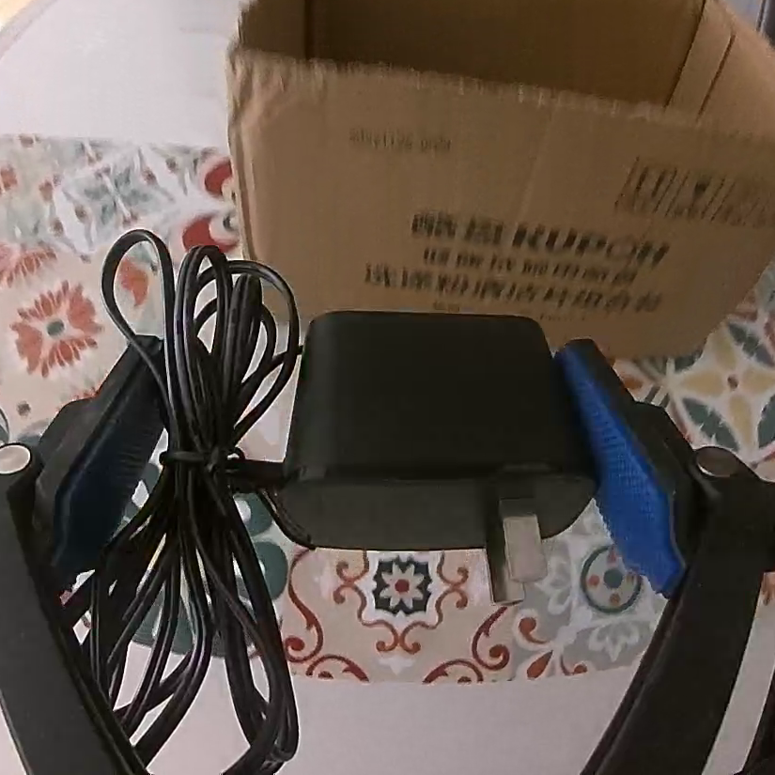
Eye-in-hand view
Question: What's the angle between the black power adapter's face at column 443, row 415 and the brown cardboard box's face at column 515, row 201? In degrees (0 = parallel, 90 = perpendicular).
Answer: 78 degrees.

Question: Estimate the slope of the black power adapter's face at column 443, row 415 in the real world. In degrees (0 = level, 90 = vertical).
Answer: 12 degrees.

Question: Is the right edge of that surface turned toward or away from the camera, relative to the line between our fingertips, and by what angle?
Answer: 1 degree toward.

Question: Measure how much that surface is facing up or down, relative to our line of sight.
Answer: 35 degrees up.

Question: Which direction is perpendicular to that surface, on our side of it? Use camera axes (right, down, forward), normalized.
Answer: (0.03, -0.61, -0.79)

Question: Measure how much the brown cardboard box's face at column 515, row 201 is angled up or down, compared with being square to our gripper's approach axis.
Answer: 30 degrees down.

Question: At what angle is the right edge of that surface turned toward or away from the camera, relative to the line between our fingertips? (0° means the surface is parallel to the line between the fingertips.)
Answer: 6 degrees toward.

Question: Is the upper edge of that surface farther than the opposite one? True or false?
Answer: False.

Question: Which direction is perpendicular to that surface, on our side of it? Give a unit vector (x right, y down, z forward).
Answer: (-0.08, 0.90, -0.44)

